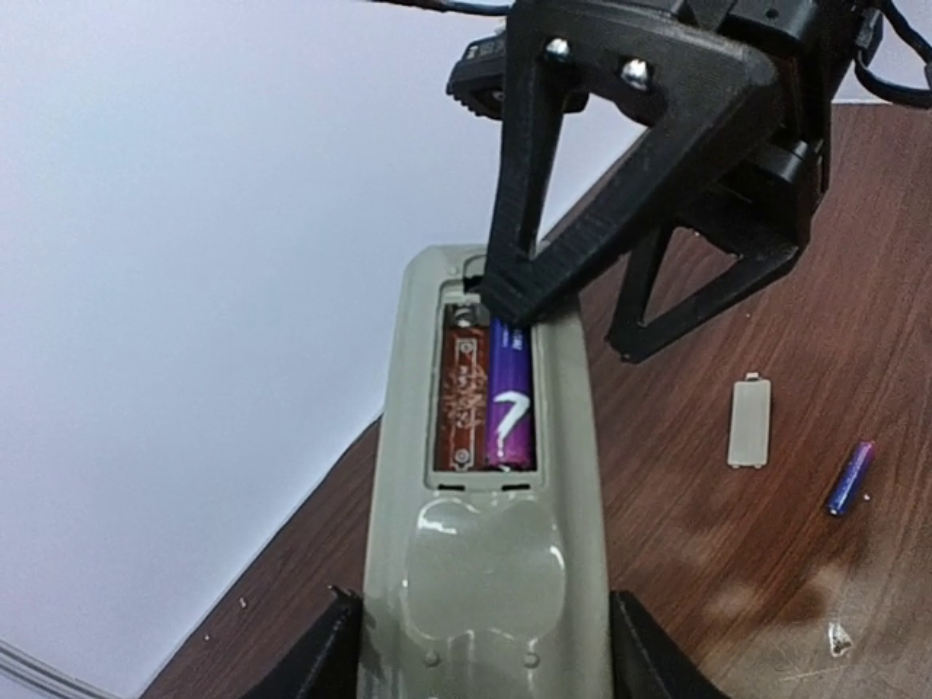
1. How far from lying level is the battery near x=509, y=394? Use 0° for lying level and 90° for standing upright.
12°
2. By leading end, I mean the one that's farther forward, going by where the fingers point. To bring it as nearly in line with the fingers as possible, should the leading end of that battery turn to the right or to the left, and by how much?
turn it left by 2°
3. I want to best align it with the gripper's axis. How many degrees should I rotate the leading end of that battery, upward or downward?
turn it down by 33°
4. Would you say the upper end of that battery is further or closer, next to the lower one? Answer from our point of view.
further
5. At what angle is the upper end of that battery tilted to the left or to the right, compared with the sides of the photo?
0°
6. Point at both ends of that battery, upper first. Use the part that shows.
x=510, y=317 and x=509, y=471
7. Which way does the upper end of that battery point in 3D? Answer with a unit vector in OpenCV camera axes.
x=0.05, y=-0.82, z=0.57
